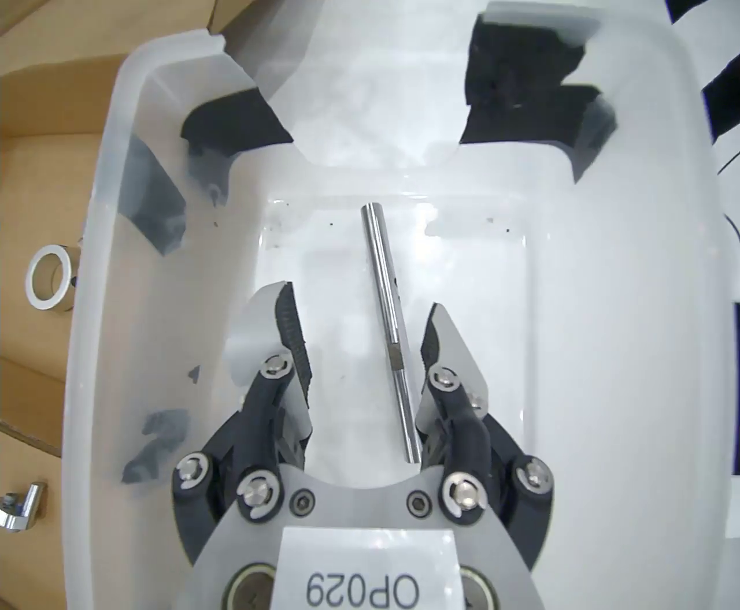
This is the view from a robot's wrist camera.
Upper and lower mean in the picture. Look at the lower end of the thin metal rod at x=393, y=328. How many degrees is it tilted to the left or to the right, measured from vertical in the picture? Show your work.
Ends: lower x=415, y=463; upper x=371, y=202
Result: 10 degrees to the right
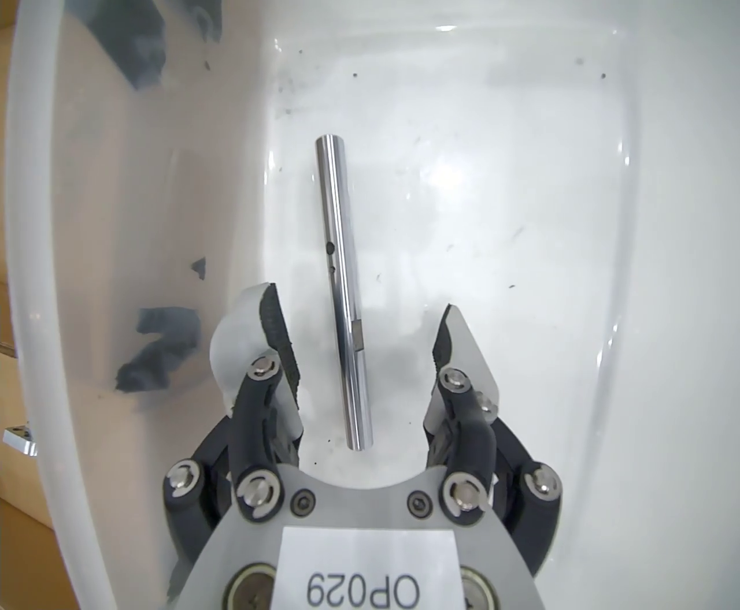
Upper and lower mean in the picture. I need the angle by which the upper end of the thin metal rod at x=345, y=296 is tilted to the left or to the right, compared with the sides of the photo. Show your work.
Ends: upper x=328, y=134; lower x=362, y=450
Result: 6 degrees to the left
